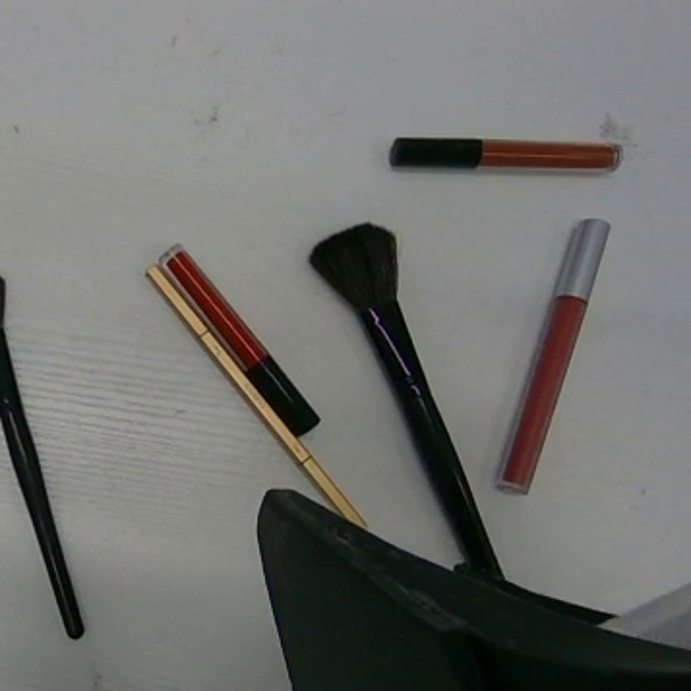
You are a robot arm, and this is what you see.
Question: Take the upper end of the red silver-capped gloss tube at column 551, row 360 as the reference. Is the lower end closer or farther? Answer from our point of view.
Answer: Closer.

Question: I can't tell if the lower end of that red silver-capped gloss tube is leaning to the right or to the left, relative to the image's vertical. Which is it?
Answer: Left.

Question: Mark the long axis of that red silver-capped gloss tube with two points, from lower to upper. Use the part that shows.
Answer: column 509, row 492 and column 596, row 219

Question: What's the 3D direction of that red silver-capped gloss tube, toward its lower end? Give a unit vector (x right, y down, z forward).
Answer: x=-0.30, y=0.89, z=-0.34

